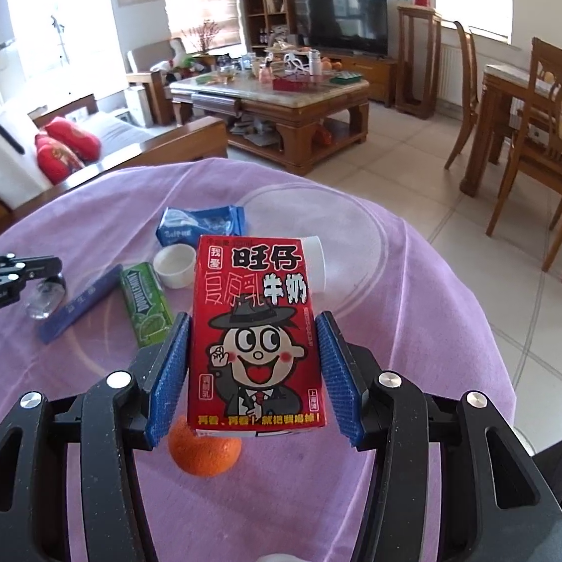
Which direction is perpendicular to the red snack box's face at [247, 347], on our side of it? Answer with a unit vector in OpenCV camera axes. x=0.12, y=-0.58, z=-0.81
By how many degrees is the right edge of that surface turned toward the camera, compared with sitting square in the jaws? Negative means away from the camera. -2
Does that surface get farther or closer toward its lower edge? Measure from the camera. Closer
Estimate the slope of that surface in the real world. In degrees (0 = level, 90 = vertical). 11 deg
